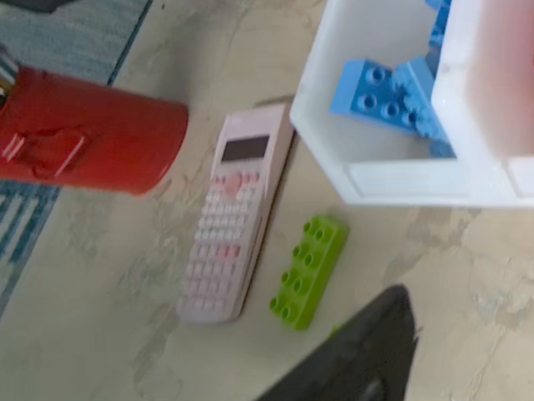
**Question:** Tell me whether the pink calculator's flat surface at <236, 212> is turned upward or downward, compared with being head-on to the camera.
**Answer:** Upward

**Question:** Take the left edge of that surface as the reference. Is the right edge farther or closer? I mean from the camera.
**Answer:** Closer

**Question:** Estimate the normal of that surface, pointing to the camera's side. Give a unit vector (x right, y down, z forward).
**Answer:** x=-0.86, y=-0.17, z=-0.49

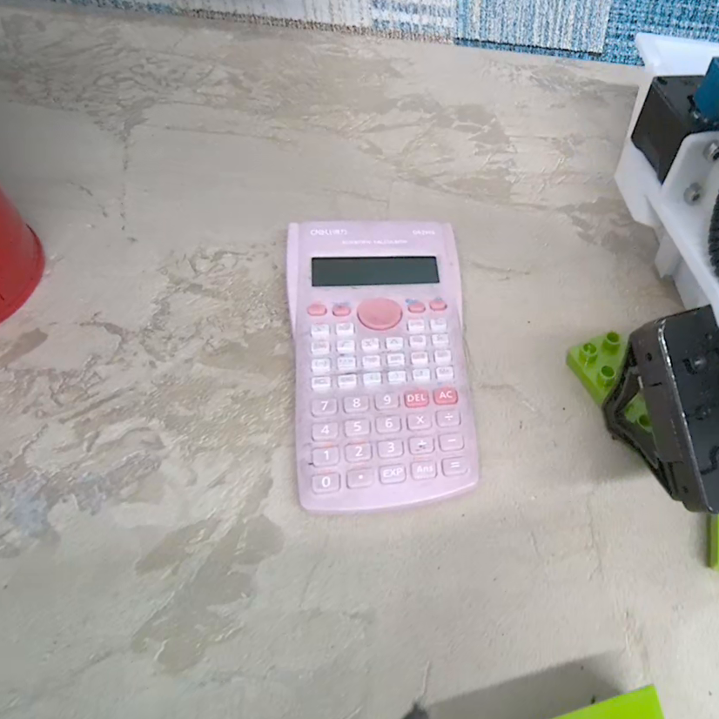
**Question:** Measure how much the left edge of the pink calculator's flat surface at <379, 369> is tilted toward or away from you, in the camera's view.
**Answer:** Away from me by 4 degrees

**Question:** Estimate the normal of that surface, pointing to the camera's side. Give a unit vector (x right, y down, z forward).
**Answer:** x=-0.08, y=-0.58, z=-0.81

